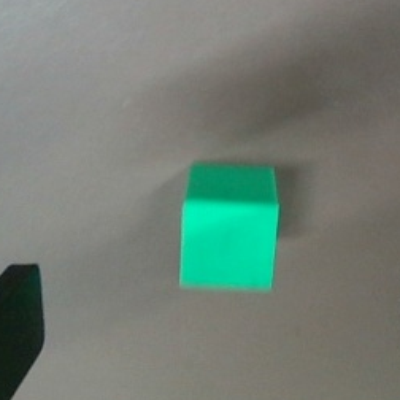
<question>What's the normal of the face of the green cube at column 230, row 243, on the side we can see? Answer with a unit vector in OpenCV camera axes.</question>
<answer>(-0.14, 0.40, -0.90)</answer>
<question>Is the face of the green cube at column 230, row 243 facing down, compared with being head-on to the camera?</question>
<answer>Yes.</answer>
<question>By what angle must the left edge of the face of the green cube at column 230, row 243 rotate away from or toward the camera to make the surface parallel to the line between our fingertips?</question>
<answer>Turn it 3° toward the camera.</answer>
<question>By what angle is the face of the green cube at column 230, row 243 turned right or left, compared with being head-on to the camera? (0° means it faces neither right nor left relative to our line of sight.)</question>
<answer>6° left.</answer>
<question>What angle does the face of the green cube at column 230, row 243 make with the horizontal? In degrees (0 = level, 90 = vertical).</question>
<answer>5°.</answer>
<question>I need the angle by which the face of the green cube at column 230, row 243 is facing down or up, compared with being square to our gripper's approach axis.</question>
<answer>7° down.</answer>
